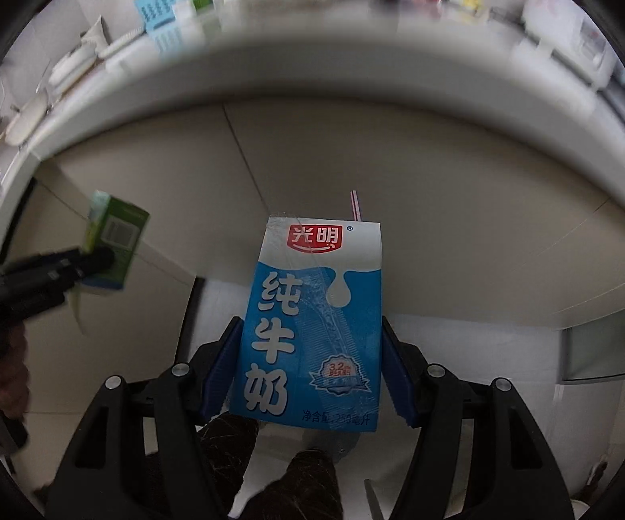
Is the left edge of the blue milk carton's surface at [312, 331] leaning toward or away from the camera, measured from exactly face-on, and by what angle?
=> away by 3 degrees
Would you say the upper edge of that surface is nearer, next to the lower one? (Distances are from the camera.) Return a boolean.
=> false
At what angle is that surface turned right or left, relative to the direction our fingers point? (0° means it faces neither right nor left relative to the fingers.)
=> left by 4 degrees
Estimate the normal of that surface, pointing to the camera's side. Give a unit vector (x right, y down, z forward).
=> [-0.04, -0.45, -0.89]
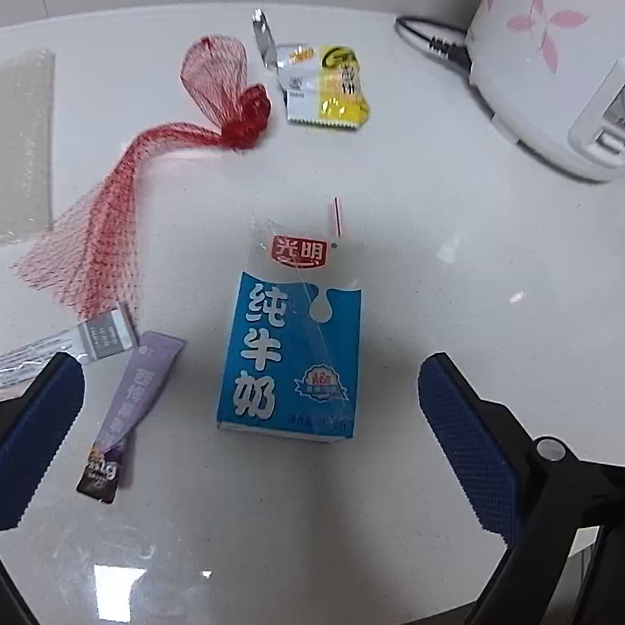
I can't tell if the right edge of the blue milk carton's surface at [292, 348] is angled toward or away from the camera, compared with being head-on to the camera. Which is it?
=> away
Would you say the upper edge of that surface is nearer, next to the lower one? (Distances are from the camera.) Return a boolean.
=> false
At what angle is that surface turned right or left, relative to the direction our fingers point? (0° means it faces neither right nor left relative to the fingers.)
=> right by 6 degrees
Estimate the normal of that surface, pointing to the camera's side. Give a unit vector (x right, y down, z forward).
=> [0.20, -0.35, -0.91]
